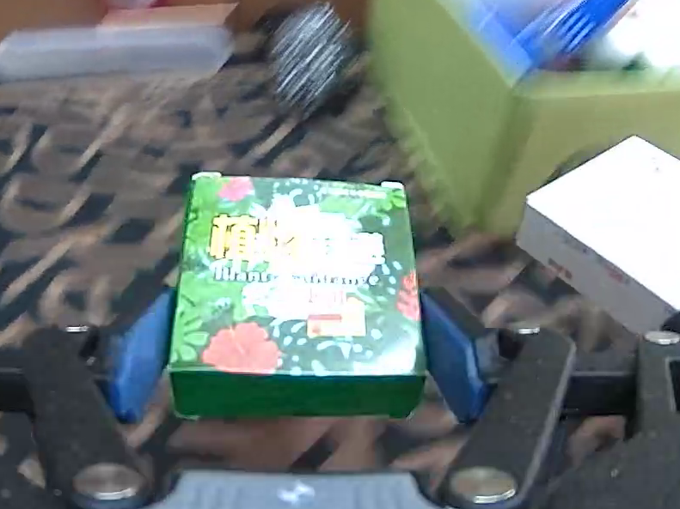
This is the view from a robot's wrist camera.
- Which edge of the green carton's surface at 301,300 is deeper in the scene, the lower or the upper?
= Upper.
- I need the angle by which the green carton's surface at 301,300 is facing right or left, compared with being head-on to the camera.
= Right by 6°.
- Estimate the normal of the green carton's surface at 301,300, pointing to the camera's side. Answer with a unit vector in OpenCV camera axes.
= (0.13, -0.60, -0.79)
